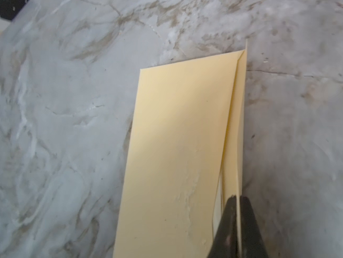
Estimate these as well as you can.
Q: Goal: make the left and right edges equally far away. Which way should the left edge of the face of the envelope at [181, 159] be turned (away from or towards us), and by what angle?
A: turn it towards us by 37°
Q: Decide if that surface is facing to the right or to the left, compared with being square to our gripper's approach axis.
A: to the left
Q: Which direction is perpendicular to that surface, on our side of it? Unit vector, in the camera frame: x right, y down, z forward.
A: [-0.64, -0.11, -0.76]
